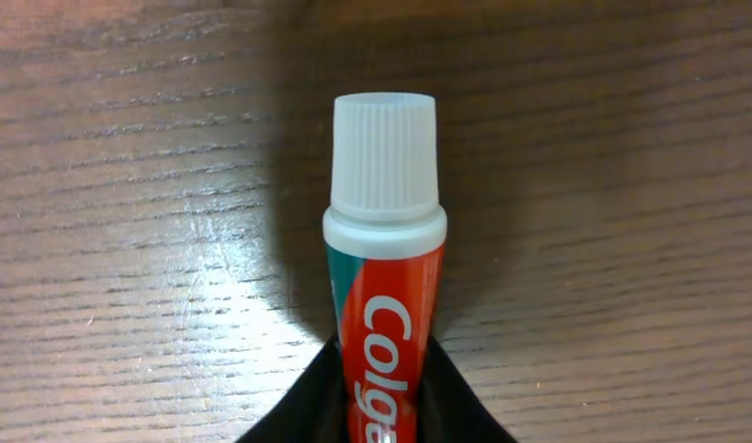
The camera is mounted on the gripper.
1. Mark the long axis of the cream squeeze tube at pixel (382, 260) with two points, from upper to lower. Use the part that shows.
(386, 92) and (378, 442)
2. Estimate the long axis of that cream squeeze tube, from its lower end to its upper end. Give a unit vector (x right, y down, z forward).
(0.02, -0.98, -0.21)
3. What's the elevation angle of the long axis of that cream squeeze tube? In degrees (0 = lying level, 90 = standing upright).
10°
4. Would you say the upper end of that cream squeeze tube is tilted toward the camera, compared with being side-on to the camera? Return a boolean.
true
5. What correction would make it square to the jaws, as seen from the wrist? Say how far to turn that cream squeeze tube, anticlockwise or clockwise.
turn it anticlockwise by 1°
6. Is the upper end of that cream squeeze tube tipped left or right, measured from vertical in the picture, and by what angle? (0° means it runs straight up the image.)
right by 1°
